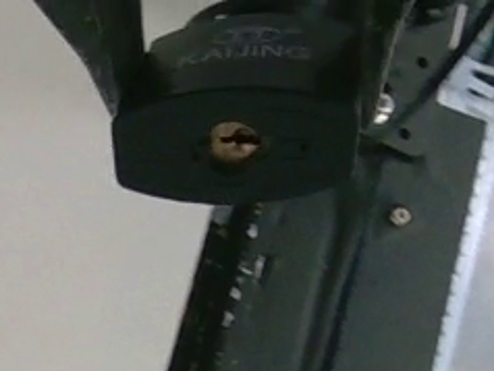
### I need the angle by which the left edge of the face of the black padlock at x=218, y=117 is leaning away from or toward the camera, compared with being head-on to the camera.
6° away

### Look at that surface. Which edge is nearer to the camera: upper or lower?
upper

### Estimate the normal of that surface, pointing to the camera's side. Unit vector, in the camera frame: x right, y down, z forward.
[-0.07, 0.49, -0.87]

